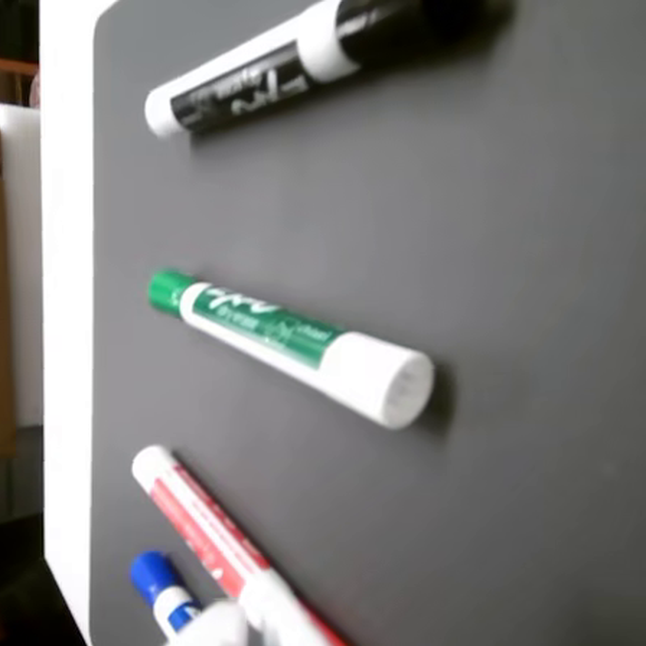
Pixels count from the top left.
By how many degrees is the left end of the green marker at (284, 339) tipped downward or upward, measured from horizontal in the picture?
Up by 24 degrees.
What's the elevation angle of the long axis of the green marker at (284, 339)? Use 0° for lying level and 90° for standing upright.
1 degree.
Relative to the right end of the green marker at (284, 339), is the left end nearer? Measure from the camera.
No.
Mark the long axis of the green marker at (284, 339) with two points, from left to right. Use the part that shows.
(151, 281) and (426, 402)
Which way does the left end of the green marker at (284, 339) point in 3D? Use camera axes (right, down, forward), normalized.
[-0.68, -0.26, 0.68]
